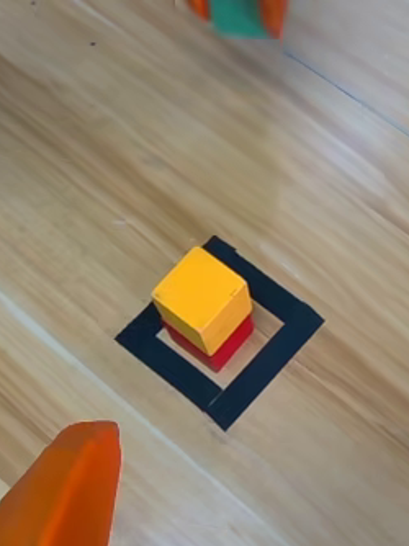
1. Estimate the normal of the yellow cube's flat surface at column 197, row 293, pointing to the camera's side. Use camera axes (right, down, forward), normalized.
(-0.17, -0.45, -0.87)
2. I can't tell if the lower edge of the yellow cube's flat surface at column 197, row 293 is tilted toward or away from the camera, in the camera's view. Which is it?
Toward the camera
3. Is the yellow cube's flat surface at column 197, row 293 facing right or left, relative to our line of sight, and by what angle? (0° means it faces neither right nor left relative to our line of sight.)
Left by 11°
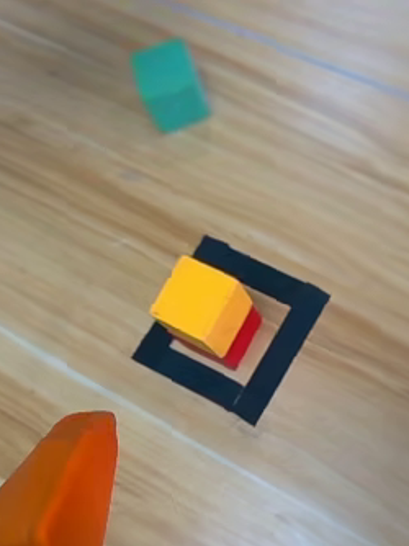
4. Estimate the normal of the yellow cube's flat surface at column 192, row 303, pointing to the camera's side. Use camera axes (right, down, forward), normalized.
(-0.29, -0.36, -0.88)
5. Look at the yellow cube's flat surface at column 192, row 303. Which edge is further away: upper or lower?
The upper edge
